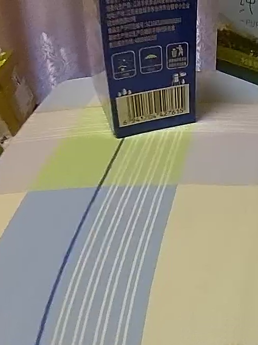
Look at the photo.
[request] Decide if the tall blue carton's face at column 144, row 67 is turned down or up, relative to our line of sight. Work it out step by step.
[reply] Normal (right, down, forward): (0.21, 0.53, -0.82)
Result: down
